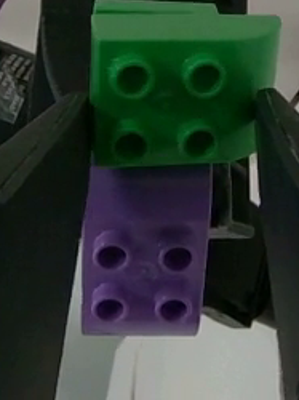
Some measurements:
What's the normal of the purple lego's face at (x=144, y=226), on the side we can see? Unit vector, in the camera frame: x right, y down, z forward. x=0.03, y=0.51, z=-0.86
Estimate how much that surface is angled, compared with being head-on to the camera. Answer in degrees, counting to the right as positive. 2
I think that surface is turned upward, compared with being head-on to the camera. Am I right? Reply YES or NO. NO
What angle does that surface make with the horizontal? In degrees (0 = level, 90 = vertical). 87 degrees
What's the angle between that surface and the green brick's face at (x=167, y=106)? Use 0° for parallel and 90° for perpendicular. 1 degree
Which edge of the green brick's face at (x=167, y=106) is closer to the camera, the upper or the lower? The upper edge
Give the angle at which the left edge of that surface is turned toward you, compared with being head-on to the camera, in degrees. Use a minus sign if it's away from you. 4
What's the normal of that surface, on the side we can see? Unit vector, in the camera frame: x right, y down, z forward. x=0.04, y=0.52, z=-0.85
